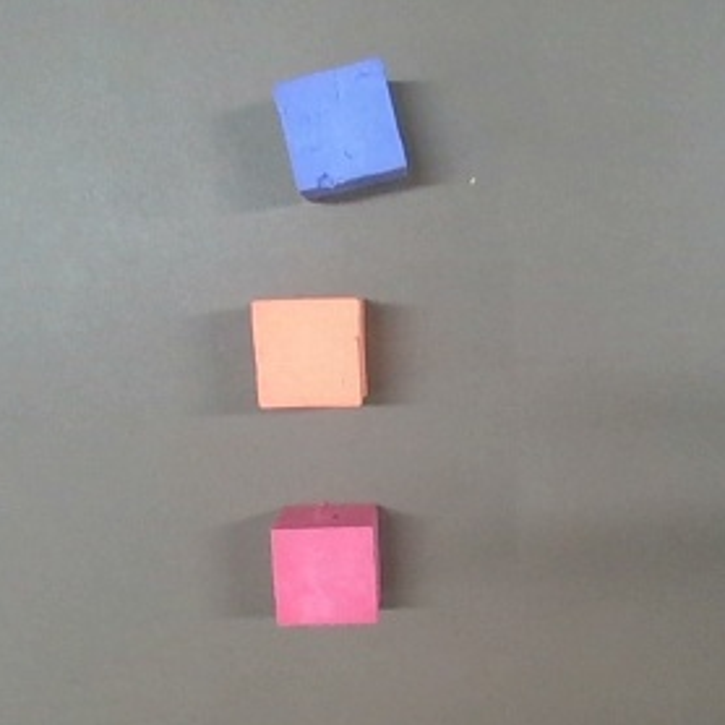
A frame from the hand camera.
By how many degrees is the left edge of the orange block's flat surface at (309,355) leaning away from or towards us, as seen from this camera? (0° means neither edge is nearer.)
6 degrees away from us
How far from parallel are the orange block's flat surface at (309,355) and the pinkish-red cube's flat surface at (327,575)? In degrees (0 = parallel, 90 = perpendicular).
1 degree
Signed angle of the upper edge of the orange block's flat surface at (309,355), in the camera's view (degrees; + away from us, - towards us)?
-5
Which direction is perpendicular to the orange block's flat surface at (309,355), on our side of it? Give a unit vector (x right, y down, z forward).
(-0.06, 0.09, -0.99)
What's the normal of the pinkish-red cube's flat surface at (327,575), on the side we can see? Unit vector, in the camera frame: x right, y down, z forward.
(-0.06, 0.07, -1.00)
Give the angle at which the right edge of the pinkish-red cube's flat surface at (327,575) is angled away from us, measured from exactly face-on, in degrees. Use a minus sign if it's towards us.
-5
